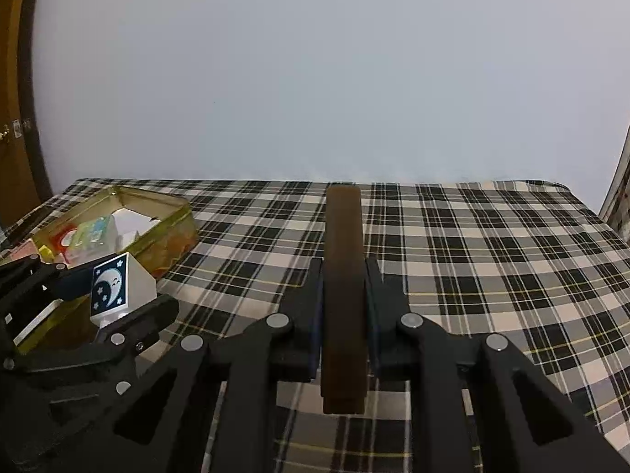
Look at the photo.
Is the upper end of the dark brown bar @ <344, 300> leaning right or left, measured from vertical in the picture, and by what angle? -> right by 1 degree
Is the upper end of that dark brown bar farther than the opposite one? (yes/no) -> yes
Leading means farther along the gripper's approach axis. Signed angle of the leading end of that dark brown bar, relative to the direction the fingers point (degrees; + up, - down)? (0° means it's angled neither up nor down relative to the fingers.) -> 39
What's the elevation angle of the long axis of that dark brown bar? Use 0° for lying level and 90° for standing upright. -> 30 degrees
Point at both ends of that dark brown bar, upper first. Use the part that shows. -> <345, 185> and <342, 413>
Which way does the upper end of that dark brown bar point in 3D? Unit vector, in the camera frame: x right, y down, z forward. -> x=0.06, y=-0.89, z=0.45
